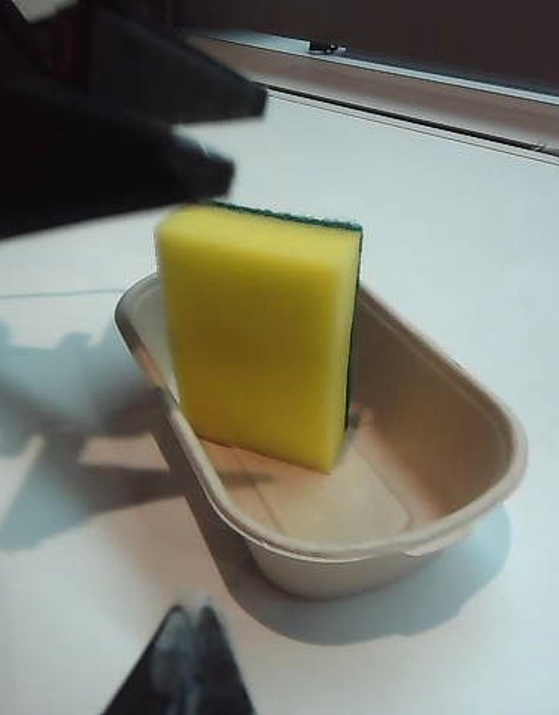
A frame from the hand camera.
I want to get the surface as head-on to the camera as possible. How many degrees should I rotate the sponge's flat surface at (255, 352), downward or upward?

Turn it 40 degrees up.

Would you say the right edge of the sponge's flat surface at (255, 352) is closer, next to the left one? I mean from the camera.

Yes.

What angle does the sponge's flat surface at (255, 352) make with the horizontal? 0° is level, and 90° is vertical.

86 degrees.

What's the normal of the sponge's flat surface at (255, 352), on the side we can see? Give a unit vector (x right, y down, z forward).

[-0.34, 0.61, -0.72]

